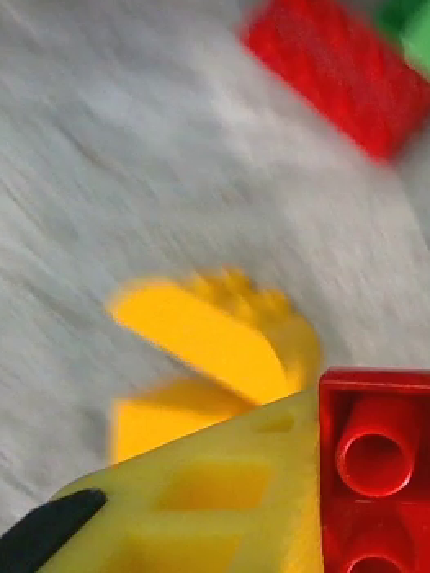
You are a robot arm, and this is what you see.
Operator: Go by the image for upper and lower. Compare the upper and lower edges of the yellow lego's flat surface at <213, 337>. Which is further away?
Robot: the lower edge
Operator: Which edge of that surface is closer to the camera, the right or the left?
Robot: the right edge
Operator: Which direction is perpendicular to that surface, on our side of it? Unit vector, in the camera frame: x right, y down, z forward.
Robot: x=-0.50, y=0.10, z=-0.86
